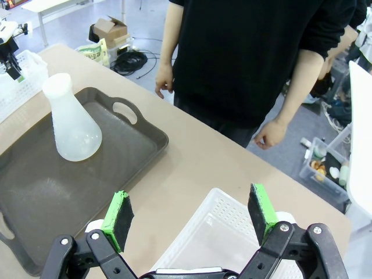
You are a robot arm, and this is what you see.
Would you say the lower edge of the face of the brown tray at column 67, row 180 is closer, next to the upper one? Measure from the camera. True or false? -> True
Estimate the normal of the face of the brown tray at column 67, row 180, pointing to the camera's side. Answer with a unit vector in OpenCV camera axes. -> (0.10, -0.59, -0.80)
